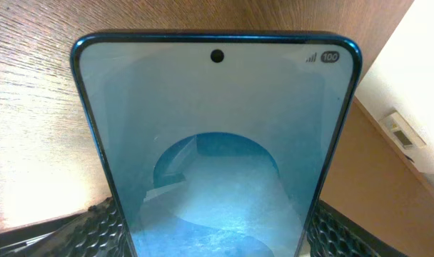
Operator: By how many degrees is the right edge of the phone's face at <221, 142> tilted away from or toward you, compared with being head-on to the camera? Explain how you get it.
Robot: Normal (right, down, forward): [-0.01, 0.50, -0.87]
Result: 1 degree away
